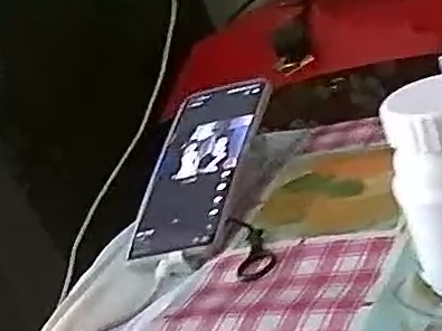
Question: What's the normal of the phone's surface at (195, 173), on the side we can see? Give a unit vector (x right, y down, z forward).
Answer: [-0.44, -0.62, -0.64]

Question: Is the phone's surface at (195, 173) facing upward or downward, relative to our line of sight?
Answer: Up

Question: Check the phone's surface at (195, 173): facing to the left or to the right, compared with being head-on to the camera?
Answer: Left

